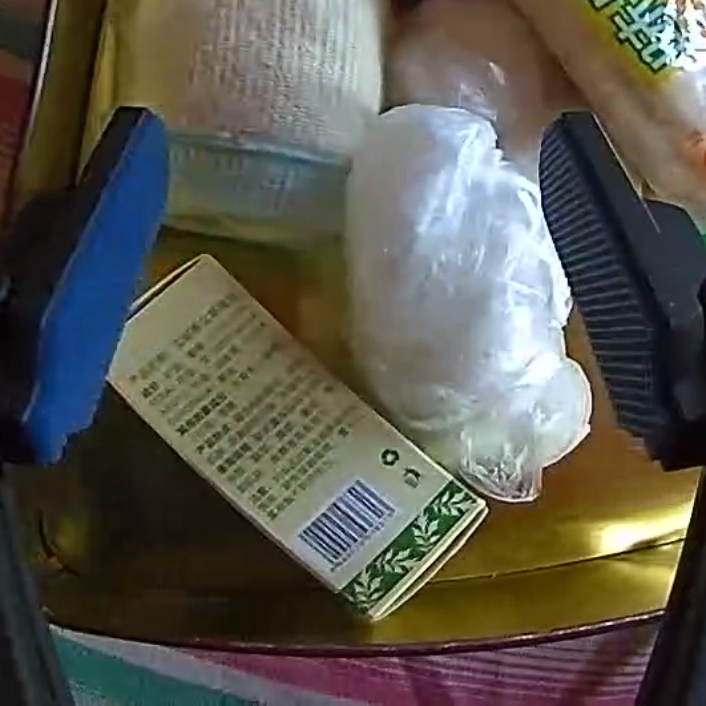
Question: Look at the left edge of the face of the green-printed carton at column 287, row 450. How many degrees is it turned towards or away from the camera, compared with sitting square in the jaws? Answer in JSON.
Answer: {"direction": "towards", "degrees": 8}

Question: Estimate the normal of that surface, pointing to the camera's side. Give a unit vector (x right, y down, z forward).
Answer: [0.15, -0.10, -0.98]

